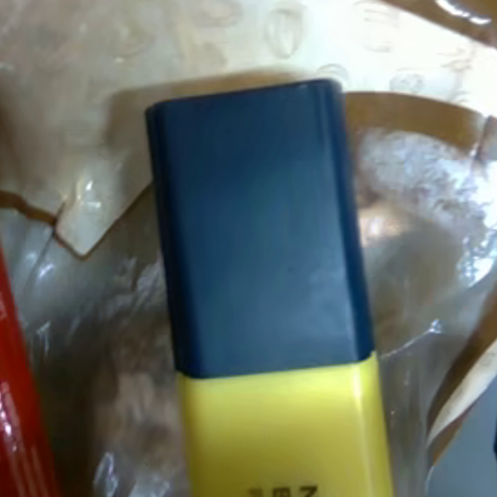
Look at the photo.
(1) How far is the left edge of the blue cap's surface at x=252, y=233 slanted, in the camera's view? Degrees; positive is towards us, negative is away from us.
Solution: 4
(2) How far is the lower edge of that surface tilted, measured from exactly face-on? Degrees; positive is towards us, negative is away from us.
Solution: -5
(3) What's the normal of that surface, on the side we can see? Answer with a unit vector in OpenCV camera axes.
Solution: [0.07, 0.12, -0.99]
